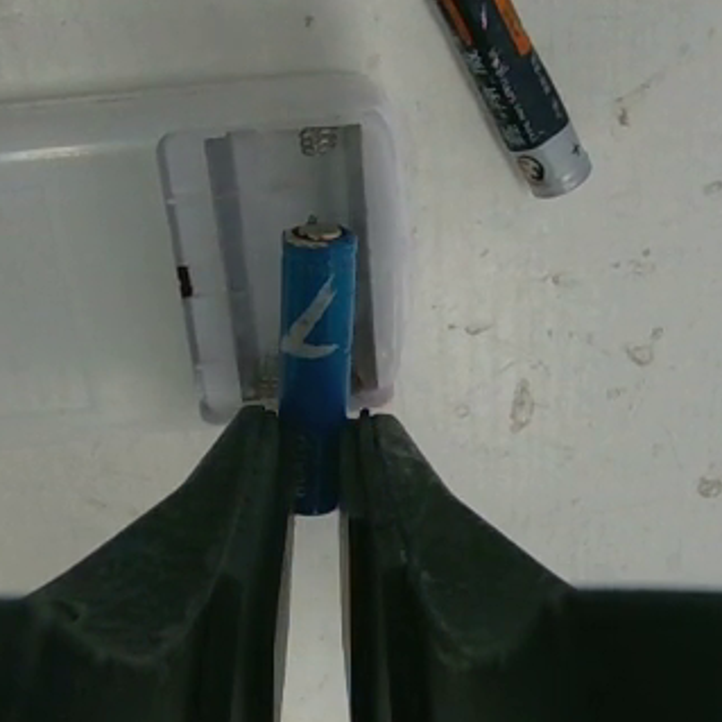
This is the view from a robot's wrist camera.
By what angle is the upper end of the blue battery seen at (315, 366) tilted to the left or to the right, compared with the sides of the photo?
To the right by 3 deg
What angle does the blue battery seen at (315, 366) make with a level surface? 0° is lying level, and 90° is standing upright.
12 deg
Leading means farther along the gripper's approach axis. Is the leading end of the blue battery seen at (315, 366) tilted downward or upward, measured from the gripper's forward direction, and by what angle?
Upward by 57 deg
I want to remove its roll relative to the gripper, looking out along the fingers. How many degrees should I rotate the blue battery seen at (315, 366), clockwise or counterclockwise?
Turn it counterclockwise by 3 deg
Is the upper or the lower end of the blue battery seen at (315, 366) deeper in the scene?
The lower end
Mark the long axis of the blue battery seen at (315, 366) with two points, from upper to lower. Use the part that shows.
(322, 221) and (309, 514)
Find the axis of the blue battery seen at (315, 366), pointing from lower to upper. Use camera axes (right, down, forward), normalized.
x=0.06, y=-0.94, z=-0.34
